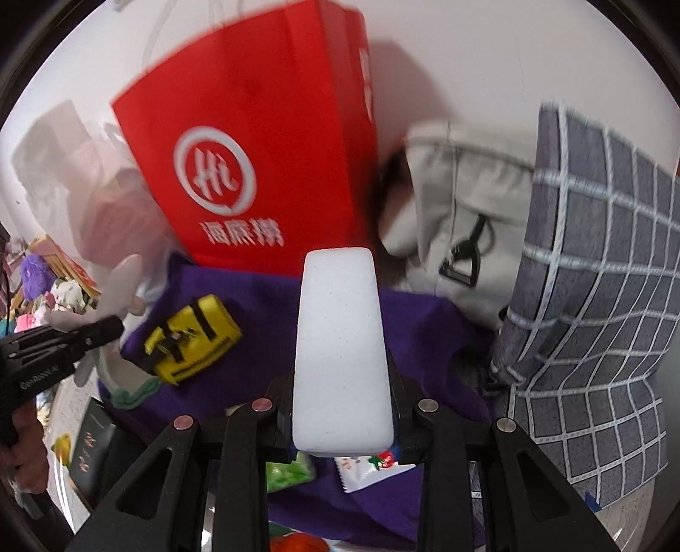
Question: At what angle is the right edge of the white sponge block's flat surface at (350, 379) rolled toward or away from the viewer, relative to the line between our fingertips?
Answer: 6° toward

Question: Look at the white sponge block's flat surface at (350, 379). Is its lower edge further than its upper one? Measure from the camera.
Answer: No

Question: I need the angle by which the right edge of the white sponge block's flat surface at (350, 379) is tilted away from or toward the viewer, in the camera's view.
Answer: 5° toward

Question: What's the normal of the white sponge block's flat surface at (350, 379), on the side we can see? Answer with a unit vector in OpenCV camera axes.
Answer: [-0.11, -0.66, -0.75]

